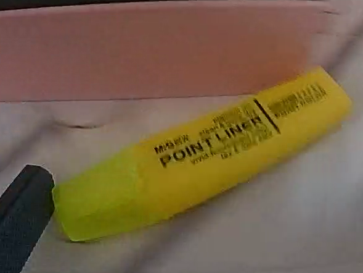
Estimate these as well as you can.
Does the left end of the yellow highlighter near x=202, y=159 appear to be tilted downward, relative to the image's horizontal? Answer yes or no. Yes.
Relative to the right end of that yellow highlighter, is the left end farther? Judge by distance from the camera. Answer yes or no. No.
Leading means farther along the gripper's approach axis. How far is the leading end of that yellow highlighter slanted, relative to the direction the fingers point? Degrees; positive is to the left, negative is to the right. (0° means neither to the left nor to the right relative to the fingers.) -64
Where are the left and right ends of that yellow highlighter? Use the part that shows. x=58, y=222 and x=343, y=86
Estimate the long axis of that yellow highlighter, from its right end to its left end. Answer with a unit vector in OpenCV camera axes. (-0.89, 0.40, -0.21)
